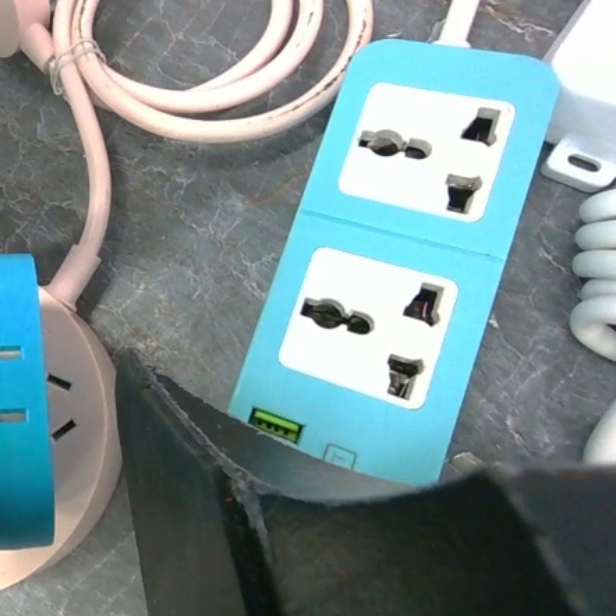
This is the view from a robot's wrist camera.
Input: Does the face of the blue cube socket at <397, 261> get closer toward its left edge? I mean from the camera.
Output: Yes
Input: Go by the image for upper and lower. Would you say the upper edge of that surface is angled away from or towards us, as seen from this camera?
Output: Away
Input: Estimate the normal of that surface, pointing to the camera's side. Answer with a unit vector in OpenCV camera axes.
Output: (0.10, -0.22, -0.97)
